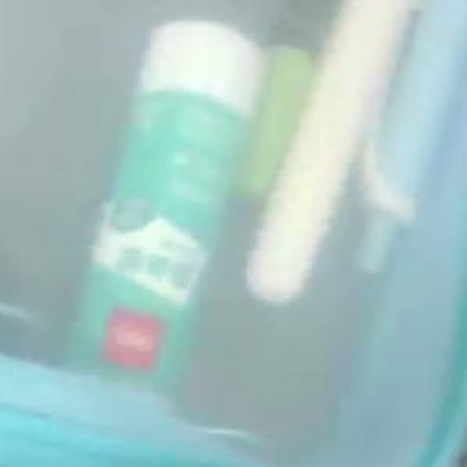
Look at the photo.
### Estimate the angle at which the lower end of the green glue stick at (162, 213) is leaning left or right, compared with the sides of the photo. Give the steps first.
Ends: lower (112, 379); upper (219, 23)
Result: left by 17°

